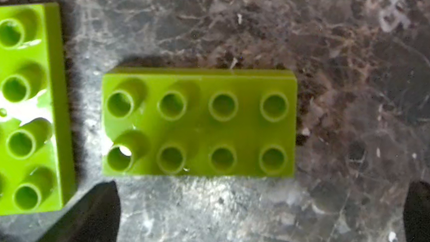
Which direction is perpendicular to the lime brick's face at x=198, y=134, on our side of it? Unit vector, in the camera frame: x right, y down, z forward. [-0.12, 0.33, -0.94]
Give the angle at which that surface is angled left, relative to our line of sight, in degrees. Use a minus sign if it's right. 10
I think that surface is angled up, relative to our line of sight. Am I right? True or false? false
